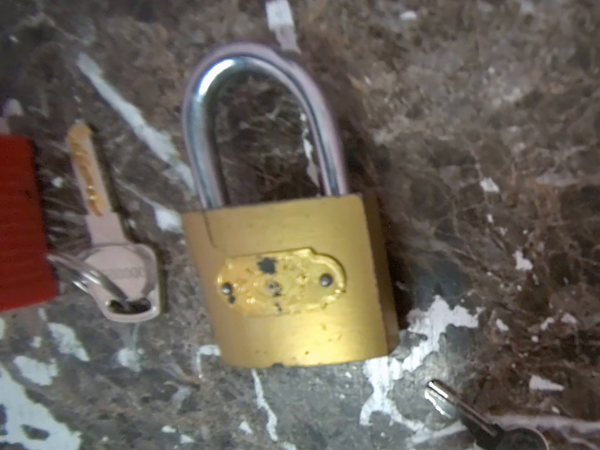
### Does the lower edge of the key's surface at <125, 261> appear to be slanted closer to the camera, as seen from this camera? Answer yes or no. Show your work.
Normal (right, down, forward): x=-0.50, y=0.09, z=-0.86
Result: no

